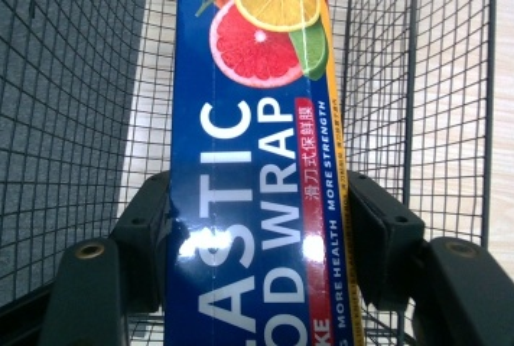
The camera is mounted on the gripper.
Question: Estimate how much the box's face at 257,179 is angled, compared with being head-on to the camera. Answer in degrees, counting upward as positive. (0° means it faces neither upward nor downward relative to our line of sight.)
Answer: 12

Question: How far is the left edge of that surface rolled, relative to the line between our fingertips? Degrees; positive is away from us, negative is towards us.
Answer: 0

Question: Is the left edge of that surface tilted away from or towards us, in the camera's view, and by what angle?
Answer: 5 deg towards us

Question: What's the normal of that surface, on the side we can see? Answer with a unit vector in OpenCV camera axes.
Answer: x=0.09, y=-0.22, z=-0.97

